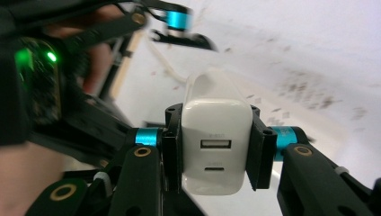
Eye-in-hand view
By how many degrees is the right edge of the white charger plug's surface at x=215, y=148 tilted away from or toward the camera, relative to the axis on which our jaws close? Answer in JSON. {"direction": "toward", "degrees": 2}
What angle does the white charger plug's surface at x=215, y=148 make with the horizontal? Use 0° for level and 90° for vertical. 48 deg.
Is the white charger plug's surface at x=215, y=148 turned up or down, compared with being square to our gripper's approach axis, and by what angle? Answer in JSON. {"direction": "down", "degrees": 1}
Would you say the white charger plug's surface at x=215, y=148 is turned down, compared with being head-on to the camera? Yes.
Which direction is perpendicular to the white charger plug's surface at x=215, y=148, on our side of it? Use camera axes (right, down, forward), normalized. (-0.02, 0.32, -0.95)
